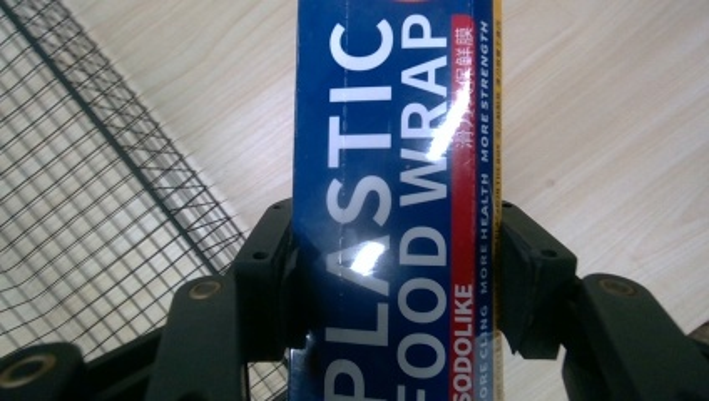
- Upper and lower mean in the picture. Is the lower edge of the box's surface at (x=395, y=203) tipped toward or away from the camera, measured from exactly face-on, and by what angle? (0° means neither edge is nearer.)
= 1 deg toward the camera.
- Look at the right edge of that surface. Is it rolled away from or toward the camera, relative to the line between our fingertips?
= Toward the camera.
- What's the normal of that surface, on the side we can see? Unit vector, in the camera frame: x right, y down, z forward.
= [-0.15, -0.03, -0.99]
